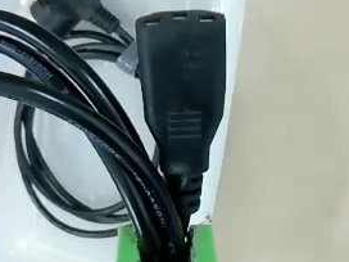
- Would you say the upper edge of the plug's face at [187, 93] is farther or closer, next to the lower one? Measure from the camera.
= Closer.
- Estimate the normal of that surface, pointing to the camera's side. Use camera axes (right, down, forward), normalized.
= x=-0.01, y=0.38, z=-0.93
